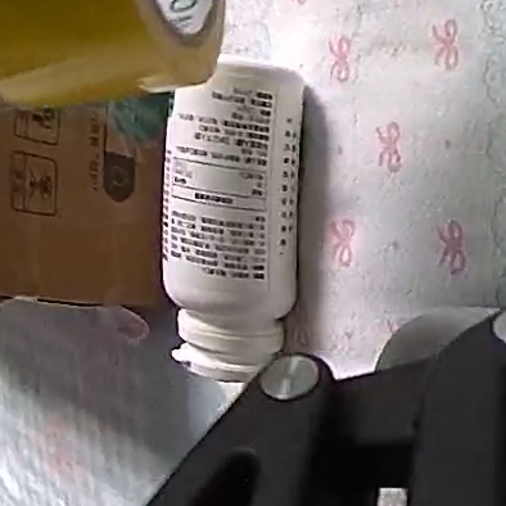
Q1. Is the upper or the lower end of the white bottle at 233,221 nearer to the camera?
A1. The upper end.

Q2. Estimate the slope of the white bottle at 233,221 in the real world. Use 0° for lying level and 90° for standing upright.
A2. 2 degrees.

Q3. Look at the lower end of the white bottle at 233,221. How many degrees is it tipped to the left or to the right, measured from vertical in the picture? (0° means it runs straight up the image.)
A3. To the left by 3 degrees.

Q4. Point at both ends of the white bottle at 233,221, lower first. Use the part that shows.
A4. 232,383 and 248,60

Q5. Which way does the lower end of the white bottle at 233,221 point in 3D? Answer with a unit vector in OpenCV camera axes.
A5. x=-0.09, y=0.98, z=0.18

